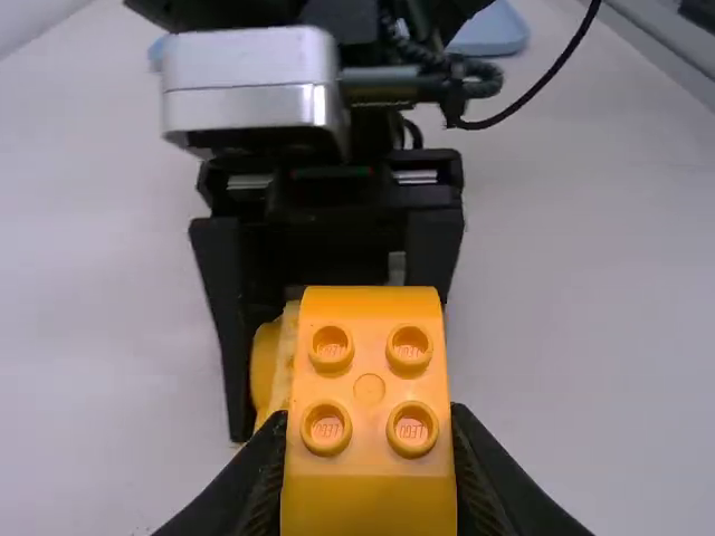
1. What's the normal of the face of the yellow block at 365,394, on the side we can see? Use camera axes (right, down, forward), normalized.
(-0.01, -0.56, -0.83)
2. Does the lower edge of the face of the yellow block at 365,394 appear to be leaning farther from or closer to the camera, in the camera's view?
closer to the camera
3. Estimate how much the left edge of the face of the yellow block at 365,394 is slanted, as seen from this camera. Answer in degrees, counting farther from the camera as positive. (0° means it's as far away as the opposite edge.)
0
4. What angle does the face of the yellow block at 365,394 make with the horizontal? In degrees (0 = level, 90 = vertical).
11 deg
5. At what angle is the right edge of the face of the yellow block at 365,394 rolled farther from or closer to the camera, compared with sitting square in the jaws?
farther from the camera by 1 deg
